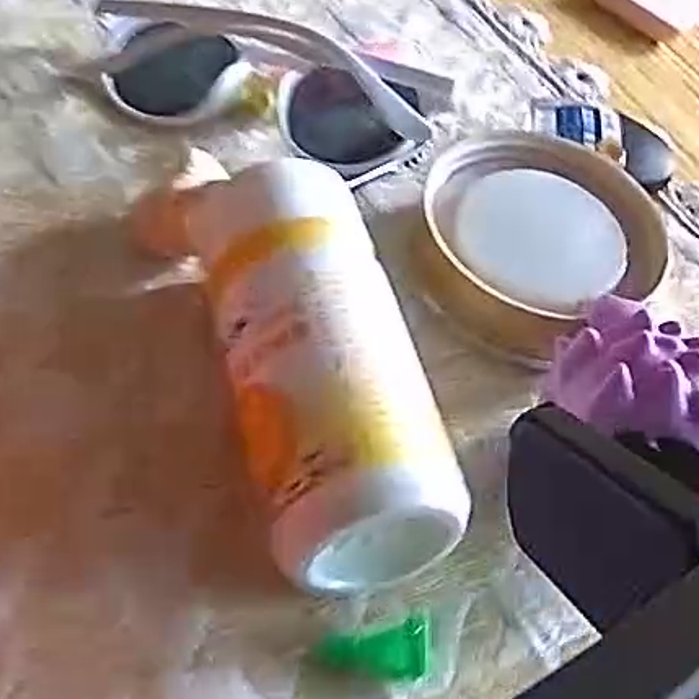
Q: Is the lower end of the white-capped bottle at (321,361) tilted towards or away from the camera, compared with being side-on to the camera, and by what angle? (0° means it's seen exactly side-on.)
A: 34° towards
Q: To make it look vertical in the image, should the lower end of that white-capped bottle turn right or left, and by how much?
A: turn it 16° left
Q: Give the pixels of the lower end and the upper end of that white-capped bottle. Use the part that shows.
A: (386,587) and (252,135)
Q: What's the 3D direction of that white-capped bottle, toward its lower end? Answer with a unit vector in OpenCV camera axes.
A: (0.26, 0.80, -0.55)
